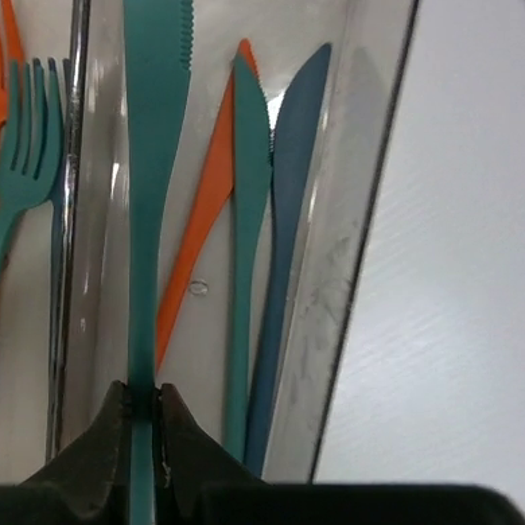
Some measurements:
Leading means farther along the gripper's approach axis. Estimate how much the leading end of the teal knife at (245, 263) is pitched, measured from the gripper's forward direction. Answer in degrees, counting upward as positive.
57

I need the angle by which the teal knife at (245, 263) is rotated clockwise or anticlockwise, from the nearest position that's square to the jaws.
clockwise by 2 deg

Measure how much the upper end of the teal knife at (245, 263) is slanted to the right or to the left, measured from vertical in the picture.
to the right by 4 deg

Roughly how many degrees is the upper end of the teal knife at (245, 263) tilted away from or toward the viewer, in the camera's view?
toward the viewer by 11 deg

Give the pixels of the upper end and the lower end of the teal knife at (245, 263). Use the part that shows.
(257, 52) and (232, 460)

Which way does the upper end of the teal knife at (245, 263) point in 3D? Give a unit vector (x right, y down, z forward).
x=0.06, y=-0.99, z=-0.16

